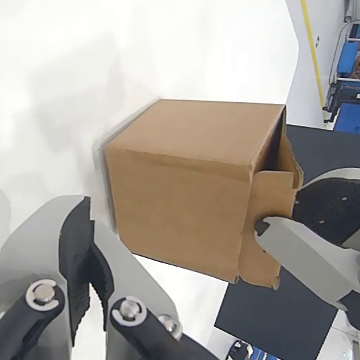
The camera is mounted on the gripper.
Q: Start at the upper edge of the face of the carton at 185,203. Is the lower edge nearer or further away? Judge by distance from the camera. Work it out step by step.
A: Normal (right, down, forward): (-0.32, 0.48, -0.82)
Result: Further away.
